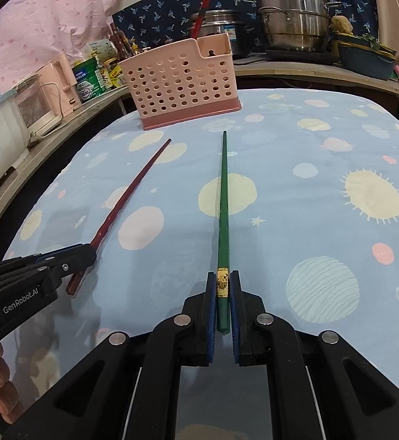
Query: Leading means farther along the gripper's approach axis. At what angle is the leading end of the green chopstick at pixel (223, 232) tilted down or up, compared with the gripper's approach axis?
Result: Up by 33 deg.
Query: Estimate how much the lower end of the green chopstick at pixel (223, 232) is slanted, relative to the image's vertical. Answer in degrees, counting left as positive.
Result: 1
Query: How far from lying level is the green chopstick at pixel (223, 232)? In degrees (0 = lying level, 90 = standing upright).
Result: 3 deg.
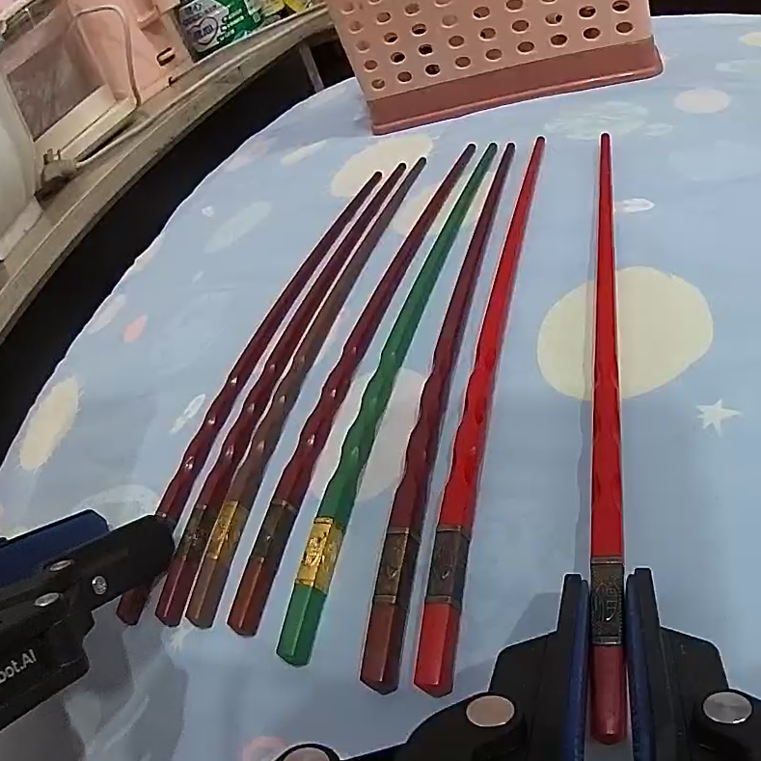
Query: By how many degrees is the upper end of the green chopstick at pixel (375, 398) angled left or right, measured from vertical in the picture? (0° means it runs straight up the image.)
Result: Right by 21 deg.
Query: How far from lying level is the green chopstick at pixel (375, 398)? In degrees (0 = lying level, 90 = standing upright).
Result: 0 deg.
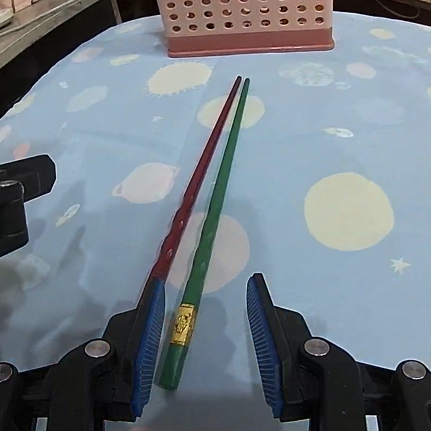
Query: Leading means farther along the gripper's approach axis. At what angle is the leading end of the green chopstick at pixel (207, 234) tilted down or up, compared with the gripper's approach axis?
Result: Up by 36 deg.
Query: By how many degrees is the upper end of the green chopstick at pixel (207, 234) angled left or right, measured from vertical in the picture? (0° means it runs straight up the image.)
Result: Right by 15 deg.
